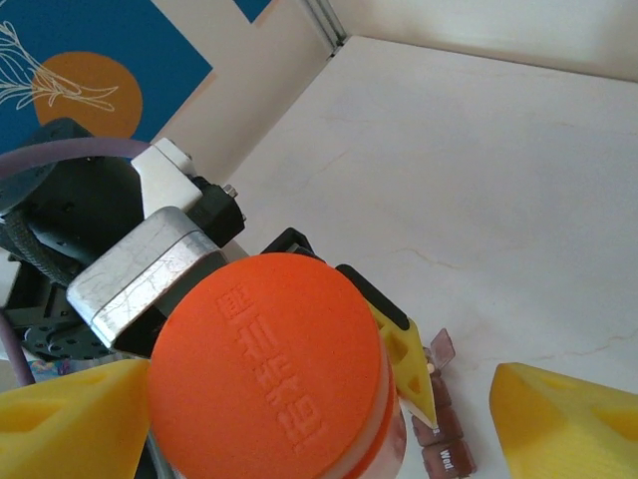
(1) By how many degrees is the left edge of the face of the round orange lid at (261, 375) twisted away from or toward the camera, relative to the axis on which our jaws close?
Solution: Away by 6 degrees
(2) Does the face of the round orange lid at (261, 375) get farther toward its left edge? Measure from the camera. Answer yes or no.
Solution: Yes
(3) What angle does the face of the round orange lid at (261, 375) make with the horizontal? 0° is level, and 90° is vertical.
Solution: 24 degrees
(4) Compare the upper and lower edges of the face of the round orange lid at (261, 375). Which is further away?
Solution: Upper
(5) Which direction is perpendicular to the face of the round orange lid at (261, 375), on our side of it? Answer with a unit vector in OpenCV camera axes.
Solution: (-0.11, -0.50, -0.86)
